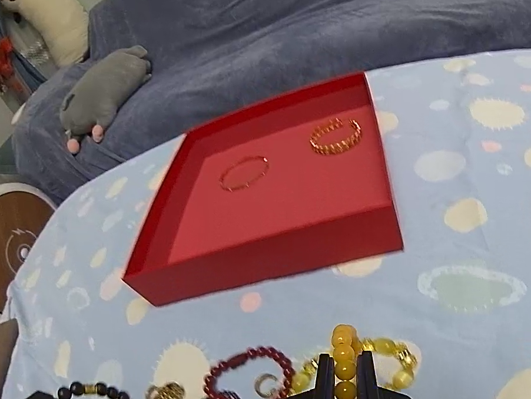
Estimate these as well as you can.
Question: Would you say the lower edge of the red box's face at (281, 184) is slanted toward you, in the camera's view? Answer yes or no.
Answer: Yes

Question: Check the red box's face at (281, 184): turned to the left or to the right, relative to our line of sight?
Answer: Left

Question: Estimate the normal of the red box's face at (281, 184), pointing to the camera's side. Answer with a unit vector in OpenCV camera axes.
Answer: x=-0.43, y=-0.69, z=-0.58

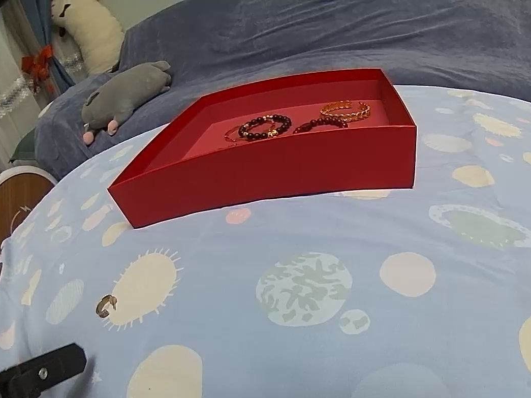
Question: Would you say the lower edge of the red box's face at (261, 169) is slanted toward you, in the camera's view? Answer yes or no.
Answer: No

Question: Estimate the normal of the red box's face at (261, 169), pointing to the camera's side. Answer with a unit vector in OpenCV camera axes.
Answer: x=-0.16, y=0.58, z=-0.80

